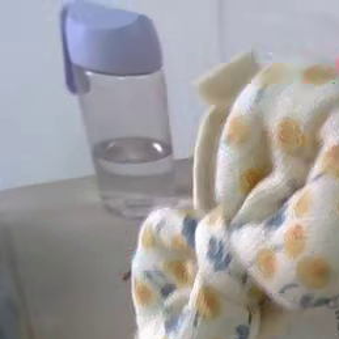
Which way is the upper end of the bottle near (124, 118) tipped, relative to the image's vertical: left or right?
Left
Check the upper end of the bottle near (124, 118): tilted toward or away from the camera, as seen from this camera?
Toward
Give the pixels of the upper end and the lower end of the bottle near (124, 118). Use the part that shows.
(99, 3) and (145, 217)
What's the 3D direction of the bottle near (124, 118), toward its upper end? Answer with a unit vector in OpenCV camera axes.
(-0.08, -0.84, -0.53)
